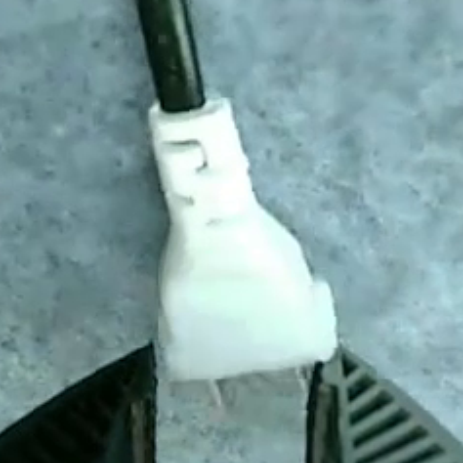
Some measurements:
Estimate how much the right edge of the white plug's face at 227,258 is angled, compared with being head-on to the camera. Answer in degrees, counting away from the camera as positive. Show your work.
Normal (right, down, forward): (-0.06, 0.56, -0.83)
Result: -5
